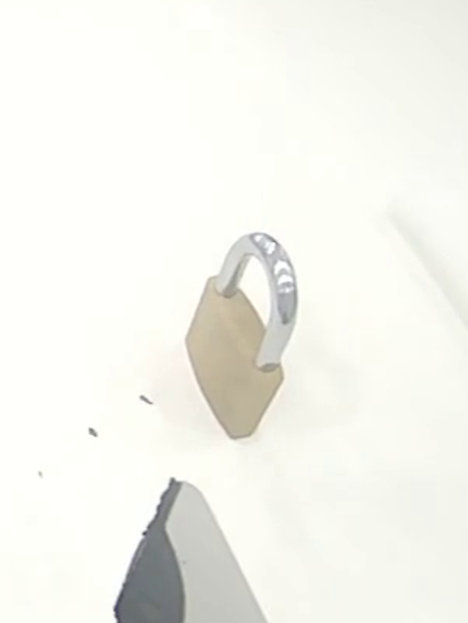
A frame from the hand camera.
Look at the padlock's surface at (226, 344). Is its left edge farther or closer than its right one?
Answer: Farther.
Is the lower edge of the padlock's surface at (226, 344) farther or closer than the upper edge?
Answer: Farther.
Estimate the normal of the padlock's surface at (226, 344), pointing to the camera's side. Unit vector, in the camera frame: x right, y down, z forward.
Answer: (-0.85, 0.13, -0.51)
